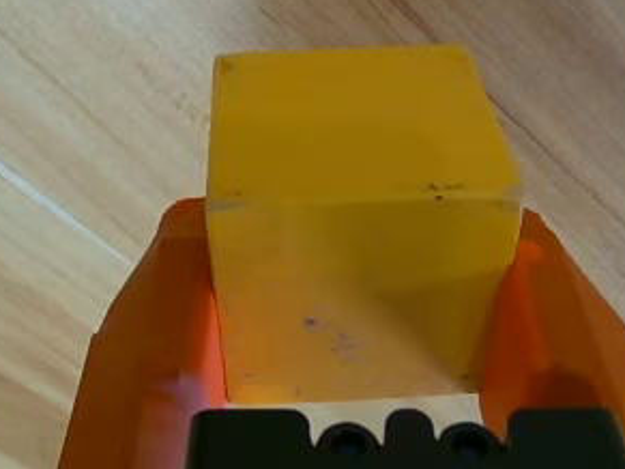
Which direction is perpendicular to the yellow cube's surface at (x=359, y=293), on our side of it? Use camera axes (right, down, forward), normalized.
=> x=0.05, y=0.68, z=-0.73
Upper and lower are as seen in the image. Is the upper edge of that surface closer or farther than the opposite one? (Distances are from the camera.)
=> closer
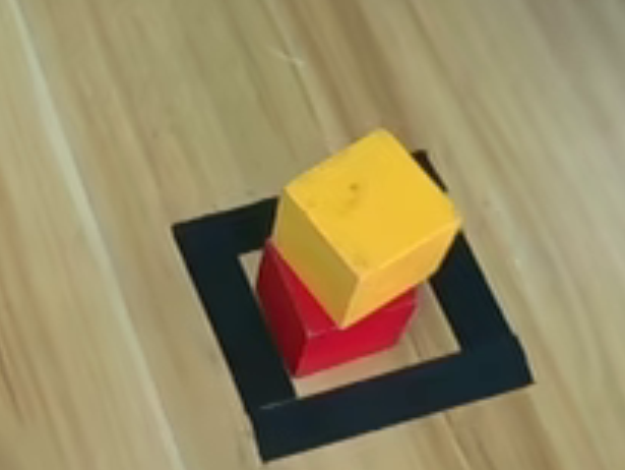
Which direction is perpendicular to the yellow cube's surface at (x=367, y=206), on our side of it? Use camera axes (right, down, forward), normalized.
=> x=0.12, y=-0.49, z=-0.86
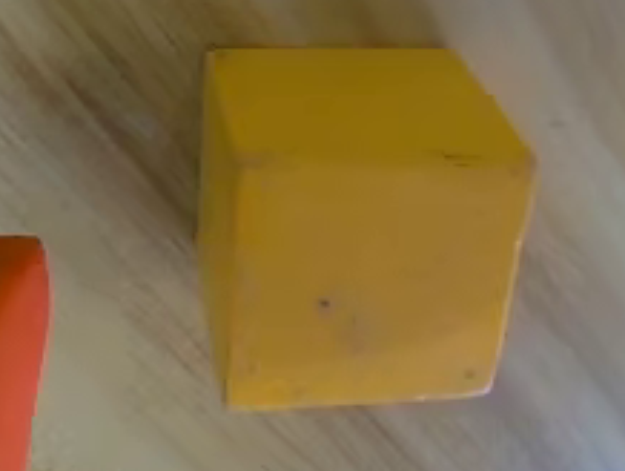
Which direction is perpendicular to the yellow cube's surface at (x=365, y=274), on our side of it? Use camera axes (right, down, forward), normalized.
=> x=0.19, y=0.52, z=-0.83
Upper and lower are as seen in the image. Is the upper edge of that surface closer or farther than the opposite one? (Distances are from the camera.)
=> closer
